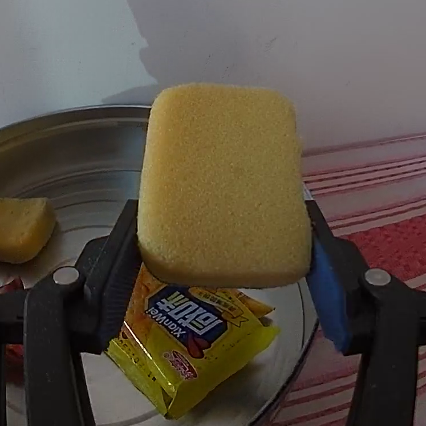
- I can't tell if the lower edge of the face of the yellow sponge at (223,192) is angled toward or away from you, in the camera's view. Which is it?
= Toward
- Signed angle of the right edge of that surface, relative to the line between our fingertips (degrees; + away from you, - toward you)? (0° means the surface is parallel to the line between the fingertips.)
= 1
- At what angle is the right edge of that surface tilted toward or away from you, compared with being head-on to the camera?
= Away by 3°
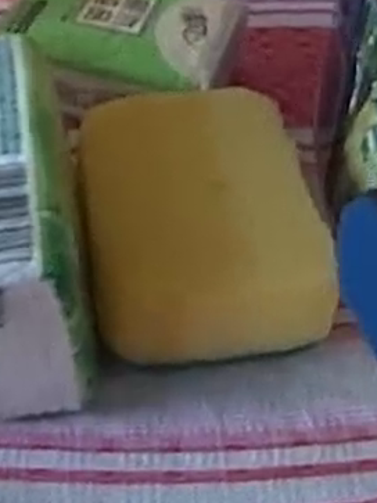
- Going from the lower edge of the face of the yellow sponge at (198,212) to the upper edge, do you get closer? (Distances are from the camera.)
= No
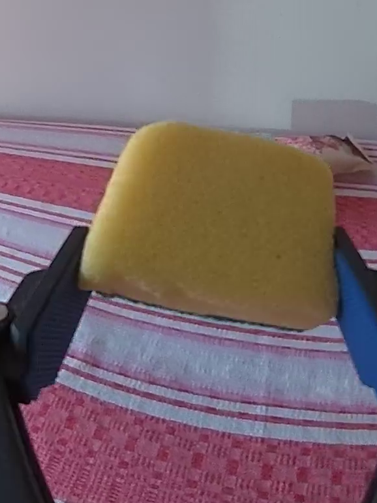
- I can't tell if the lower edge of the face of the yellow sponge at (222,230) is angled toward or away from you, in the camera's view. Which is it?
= Toward
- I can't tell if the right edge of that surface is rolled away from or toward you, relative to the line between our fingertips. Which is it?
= Away
